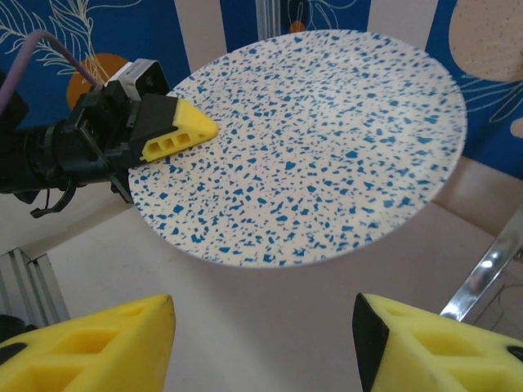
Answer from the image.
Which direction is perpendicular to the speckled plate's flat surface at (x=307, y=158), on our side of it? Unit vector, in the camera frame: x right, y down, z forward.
x=-0.22, y=-0.60, z=-0.77
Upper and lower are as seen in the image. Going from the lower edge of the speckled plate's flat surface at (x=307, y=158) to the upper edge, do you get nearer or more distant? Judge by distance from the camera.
More distant.
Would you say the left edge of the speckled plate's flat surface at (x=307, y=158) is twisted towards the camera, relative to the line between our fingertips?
Nope.
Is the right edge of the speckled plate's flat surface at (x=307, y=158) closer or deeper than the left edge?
Closer.
